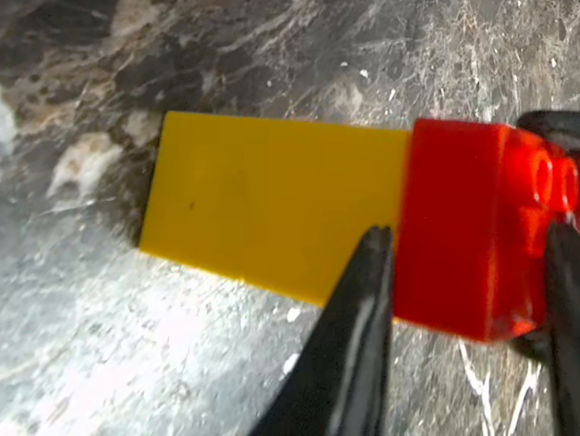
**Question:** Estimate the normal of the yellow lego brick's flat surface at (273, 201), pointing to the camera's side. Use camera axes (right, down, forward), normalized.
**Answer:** [-0.71, 0.06, -0.70]

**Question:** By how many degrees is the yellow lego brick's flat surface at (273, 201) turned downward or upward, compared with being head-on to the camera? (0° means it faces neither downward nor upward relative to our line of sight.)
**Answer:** Downward by 3 degrees

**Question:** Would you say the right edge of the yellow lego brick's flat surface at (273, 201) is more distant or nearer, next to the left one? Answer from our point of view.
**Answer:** Nearer

